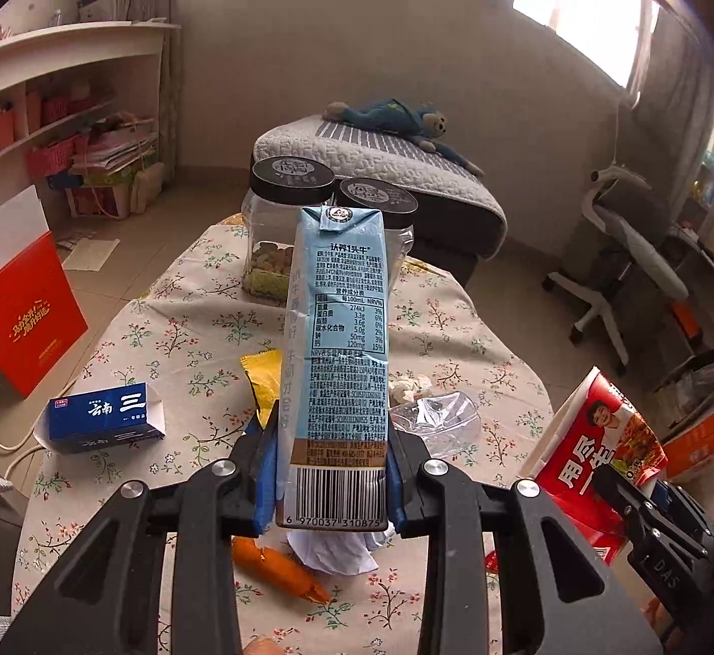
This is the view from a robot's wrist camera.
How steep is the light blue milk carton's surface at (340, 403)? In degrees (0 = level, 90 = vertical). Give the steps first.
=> Normal (right, down, forward): [0.06, -0.32, -0.94]
Up: [0.25, -0.67, -0.70]
Result: 27°
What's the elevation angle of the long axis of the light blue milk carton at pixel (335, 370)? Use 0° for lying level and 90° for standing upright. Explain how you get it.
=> Ends: lower (325, 532); upper (343, 206)
Axis, upper to lower (right, down, forward): [-0.03, 0.95, -0.32]
Up: [0.25, -0.67, -0.70]
Result: 24°
